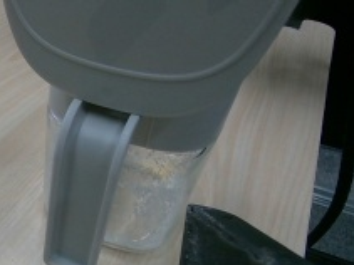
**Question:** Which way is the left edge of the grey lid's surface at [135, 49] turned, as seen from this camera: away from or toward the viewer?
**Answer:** away

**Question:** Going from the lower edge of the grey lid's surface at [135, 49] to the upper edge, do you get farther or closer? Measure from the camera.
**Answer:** closer

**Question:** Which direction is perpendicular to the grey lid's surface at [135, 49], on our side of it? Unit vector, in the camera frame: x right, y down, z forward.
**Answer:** [-0.12, 0.44, -0.89]

